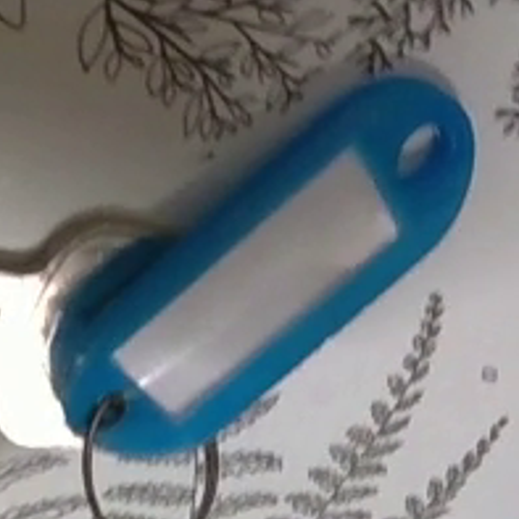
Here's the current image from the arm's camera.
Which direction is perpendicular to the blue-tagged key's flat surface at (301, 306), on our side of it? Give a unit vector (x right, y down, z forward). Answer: (0.43, 0.45, -0.78)
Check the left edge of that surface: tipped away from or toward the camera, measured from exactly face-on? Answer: Toward.
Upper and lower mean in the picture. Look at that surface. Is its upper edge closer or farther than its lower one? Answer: Closer.
